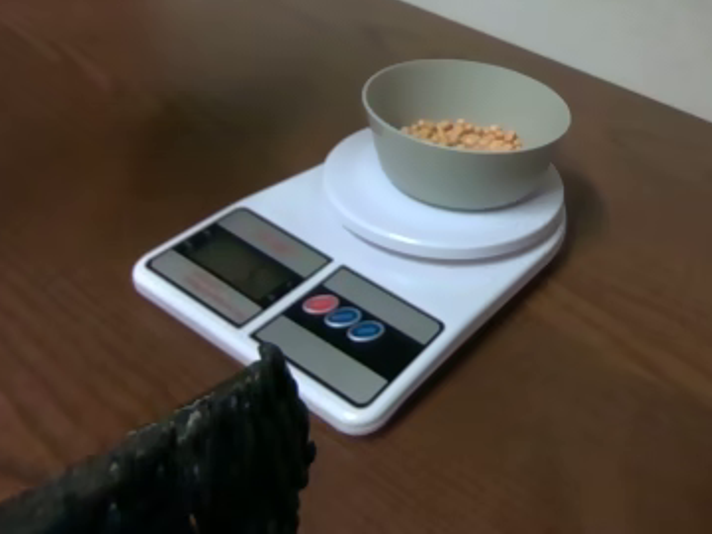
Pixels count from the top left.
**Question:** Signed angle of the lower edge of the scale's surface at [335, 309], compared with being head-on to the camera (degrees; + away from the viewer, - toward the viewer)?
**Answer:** -43

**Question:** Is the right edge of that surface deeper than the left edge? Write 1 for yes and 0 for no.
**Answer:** 0

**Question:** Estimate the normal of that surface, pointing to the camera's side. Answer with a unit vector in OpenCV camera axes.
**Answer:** [-0.08, -0.72, -0.69]

